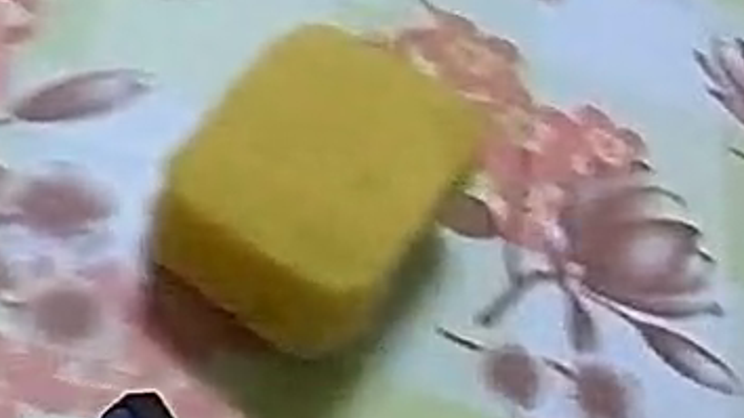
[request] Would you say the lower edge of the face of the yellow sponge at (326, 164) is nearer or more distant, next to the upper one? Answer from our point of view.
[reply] nearer
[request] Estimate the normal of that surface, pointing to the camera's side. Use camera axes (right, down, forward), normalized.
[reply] x=0.27, y=-0.66, z=-0.70
